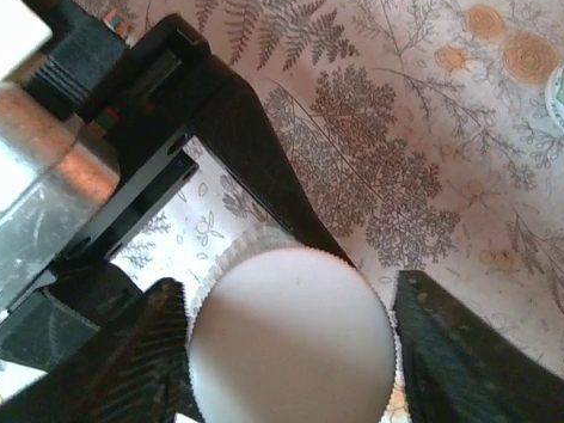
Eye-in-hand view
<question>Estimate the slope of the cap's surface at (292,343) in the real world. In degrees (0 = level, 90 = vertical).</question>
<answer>6 degrees</answer>
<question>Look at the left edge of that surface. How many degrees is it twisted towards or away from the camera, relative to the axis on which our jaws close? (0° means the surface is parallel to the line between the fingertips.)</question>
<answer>towards the camera by 4 degrees</answer>
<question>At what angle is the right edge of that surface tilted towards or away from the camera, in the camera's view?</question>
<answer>away from the camera by 5 degrees</answer>
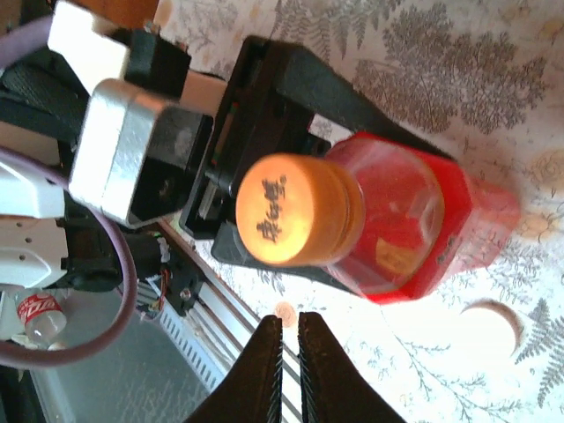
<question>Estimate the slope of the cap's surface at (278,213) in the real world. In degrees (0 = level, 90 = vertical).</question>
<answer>1 degree</answer>
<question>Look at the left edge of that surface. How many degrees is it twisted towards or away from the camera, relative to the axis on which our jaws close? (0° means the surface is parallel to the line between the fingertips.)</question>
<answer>away from the camera by 37 degrees</answer>
